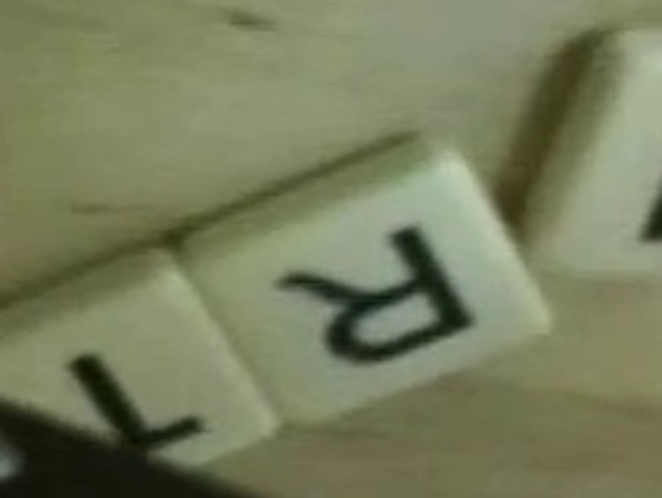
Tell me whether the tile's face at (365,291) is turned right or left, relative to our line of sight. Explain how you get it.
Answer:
Normal (right, down, forward): [0.31, 0.59, -0.74]
Result: right
